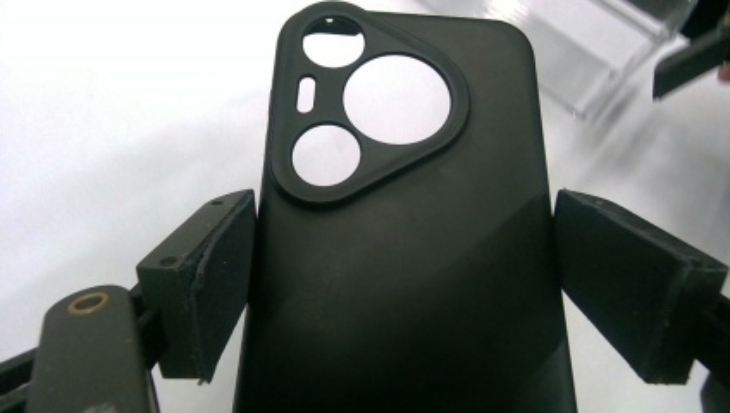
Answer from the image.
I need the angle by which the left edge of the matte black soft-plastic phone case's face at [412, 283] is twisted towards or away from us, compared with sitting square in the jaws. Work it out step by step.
Normal (right, down, forward): x=0.07, y=-0.23, z=-0.97
Line between the fingertips: x=1.00, y=0.00, z=0.00
Result: 4 degrees towards us.
